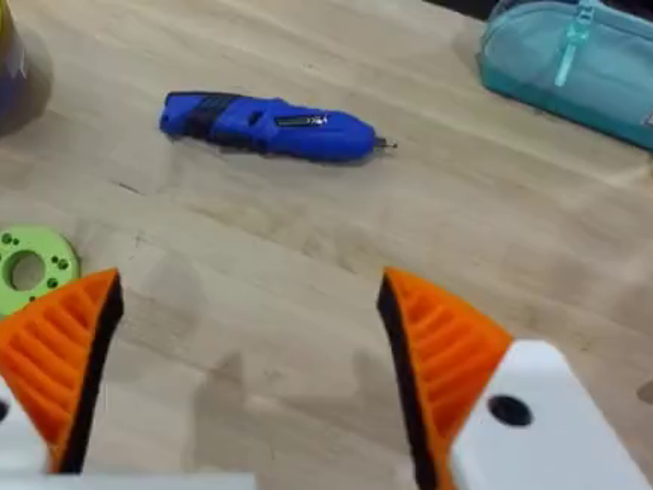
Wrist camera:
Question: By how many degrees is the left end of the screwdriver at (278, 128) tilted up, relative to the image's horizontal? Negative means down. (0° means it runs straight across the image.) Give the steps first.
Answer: Ends: left (161, 108); right (396, 148)
Result: 9

